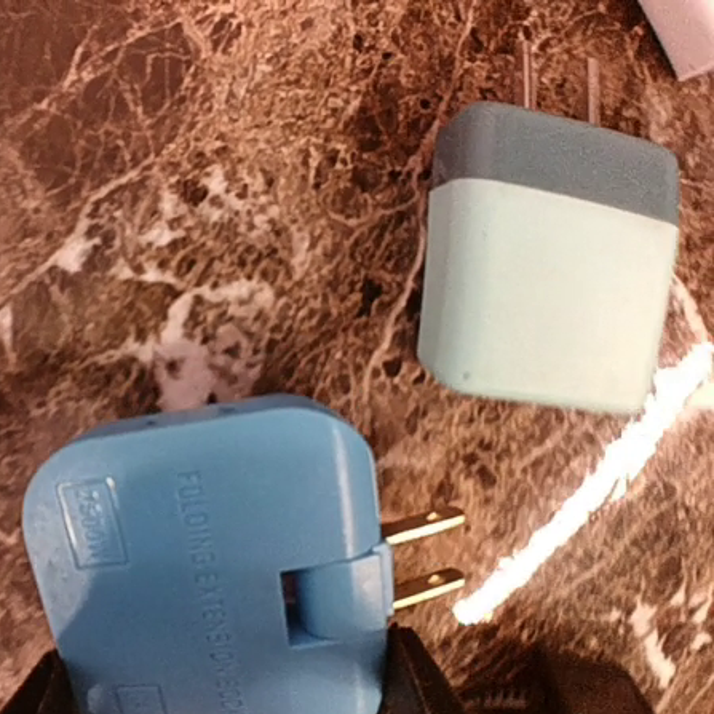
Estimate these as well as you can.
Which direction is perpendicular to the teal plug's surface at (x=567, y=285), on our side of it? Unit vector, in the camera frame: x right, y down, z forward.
x=0.14, y=0.24, z=-0.96
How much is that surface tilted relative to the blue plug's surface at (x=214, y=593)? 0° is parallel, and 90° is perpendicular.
12°.
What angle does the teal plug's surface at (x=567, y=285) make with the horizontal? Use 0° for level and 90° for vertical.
6°.
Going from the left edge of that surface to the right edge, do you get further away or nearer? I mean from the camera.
Further away.
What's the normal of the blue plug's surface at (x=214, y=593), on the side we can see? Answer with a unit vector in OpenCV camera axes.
x=0.22, y=0.05, z=-0.97
